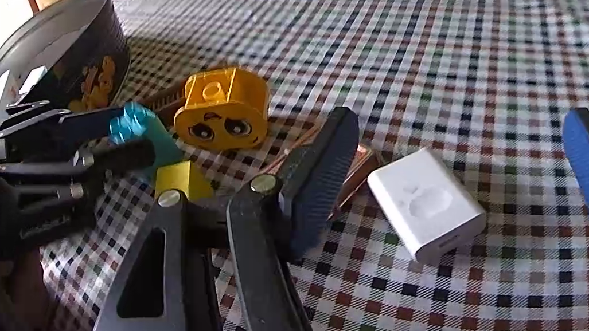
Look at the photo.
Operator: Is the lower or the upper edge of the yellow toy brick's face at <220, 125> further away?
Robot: Lower.
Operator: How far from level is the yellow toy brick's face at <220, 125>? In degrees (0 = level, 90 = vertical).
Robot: 87°.
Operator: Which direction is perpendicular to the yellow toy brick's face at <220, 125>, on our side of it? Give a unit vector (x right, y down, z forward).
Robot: [0.00, 0.78, -0.63]
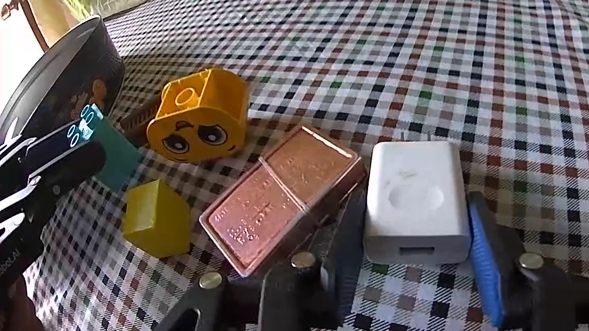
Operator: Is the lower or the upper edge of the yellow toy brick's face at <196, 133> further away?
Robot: Lower.
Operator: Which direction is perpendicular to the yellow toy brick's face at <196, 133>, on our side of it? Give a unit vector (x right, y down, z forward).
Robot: [0.00, 0.79, -0.61]
